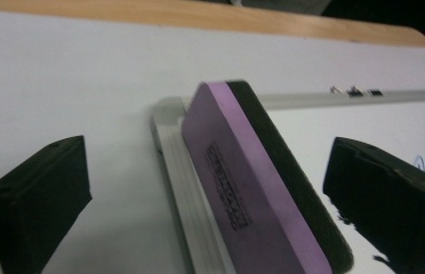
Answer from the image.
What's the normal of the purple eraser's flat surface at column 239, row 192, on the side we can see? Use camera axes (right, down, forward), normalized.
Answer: x=-0.84, y=0.11, z=-0.54
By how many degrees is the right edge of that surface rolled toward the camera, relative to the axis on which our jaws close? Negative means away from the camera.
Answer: 63
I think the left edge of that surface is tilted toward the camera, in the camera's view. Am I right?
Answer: No
